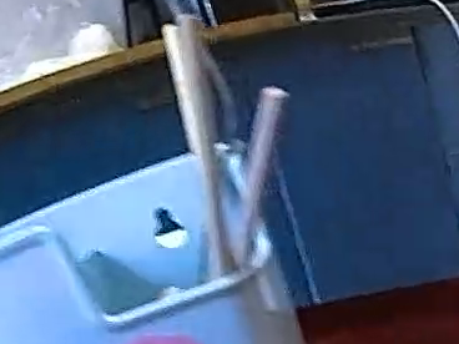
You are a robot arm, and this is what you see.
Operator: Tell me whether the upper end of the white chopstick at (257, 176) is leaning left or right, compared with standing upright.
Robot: Right.
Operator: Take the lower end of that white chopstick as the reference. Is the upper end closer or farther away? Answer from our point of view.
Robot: Closer.
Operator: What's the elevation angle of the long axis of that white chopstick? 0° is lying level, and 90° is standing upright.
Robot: 53°.
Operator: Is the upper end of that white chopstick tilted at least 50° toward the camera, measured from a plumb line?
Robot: No.
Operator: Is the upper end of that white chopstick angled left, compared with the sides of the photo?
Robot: No.
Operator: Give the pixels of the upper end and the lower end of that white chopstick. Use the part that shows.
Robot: (274, 86) and (241, 268)
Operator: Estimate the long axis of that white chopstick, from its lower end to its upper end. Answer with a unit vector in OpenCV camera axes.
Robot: x=0.10, y=-0.83, z=-0.55
